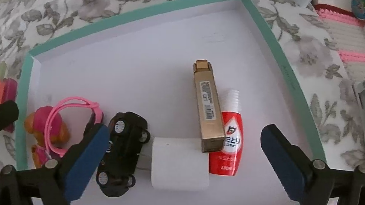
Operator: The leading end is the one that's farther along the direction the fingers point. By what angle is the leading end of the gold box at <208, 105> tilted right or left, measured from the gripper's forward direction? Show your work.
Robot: Ends: upper <200, 59>; lower <215, 151>
Axis, lower to upper (right, down, forward): x=-0.04, y=-0.81, z=0.59
Fingers: x=0.00, y=-0.42, z=0.91
Result: Left by 3 degrees.
